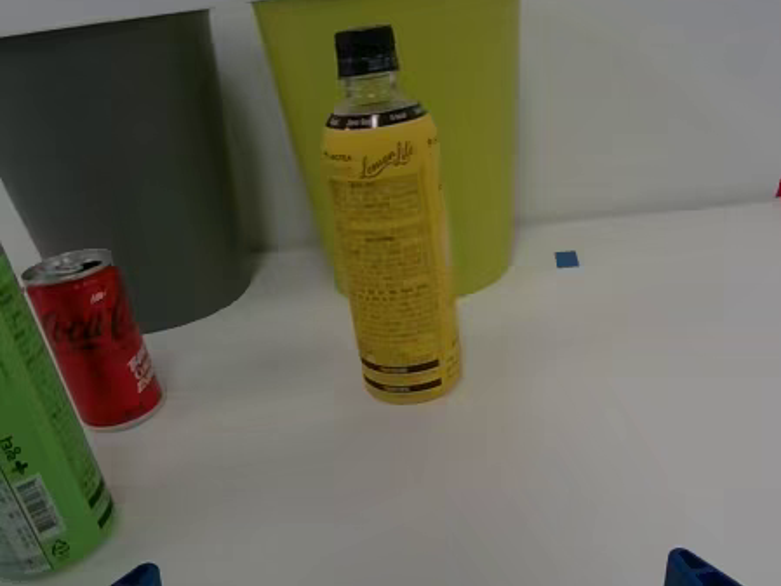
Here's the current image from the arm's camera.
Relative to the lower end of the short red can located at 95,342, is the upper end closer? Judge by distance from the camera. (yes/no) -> yes
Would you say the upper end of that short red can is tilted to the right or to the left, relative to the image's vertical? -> left
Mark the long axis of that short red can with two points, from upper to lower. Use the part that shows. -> 58,255 and 130,425
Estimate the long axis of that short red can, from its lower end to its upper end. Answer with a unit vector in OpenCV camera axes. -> [-0.16, -0.91, -0.38]
